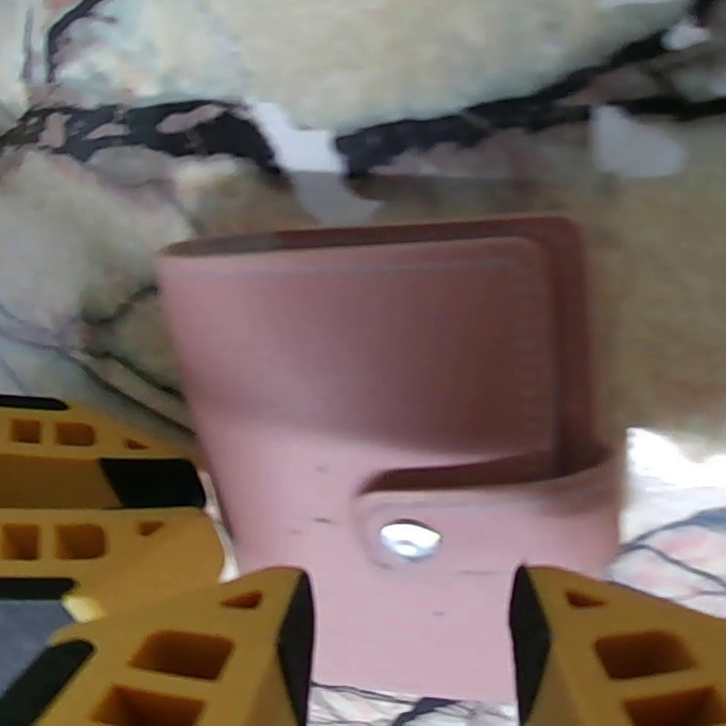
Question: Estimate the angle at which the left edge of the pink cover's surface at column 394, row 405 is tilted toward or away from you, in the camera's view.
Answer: 19 degrees away from me

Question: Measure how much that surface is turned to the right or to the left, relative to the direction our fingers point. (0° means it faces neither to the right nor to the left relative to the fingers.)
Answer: 15 degrees to the left

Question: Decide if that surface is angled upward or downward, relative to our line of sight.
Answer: downward

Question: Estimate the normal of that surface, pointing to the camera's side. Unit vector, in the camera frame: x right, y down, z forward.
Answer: (-0.33, 0.37, -0.87)

